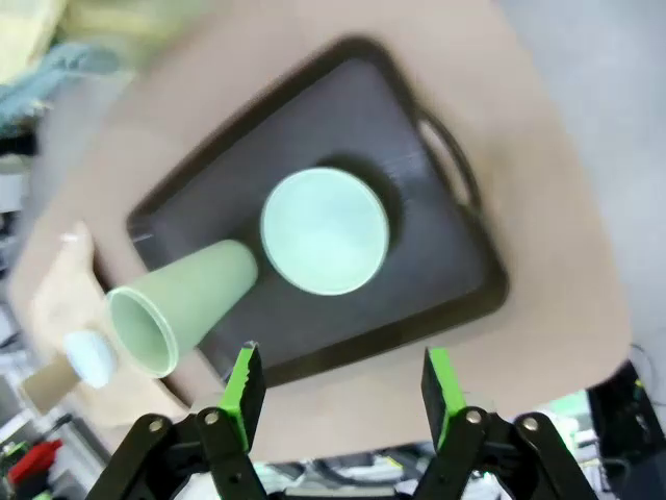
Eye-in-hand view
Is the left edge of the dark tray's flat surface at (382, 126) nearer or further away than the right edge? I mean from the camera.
Further away
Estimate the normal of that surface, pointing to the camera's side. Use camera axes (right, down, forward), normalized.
(-0.32, 0.32, -0.89)
